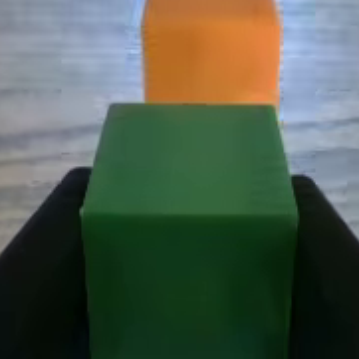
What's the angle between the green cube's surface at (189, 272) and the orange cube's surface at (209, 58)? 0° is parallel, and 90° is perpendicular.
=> 4°.
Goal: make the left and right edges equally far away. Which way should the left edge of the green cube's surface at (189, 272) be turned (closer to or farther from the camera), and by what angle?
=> Turn it closer to the camera by 1°.
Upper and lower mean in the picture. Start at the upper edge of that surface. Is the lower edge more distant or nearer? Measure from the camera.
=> More distant.
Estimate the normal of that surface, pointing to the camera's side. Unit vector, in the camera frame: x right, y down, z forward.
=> (-0.03, 0.50, -0.87)
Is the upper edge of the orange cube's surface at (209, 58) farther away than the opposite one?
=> No.
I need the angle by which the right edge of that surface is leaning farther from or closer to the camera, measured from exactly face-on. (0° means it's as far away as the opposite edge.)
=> Closer to the camera by 1°.
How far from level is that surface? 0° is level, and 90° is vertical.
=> 4°.
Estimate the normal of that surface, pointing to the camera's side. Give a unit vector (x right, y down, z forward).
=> (-0.07, 0.55, -0.83)
